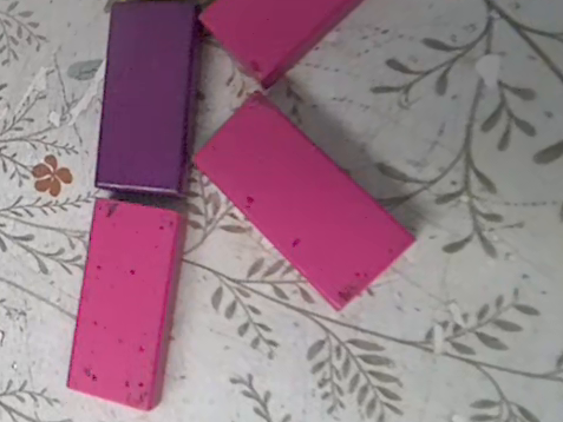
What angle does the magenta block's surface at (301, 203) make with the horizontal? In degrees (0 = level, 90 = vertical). 0°.
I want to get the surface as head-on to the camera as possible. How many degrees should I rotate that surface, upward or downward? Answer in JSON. {"turn": "down", "degrees": 4}
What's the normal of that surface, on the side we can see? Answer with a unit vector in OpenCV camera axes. (-0.09, -0.06, -0.99)
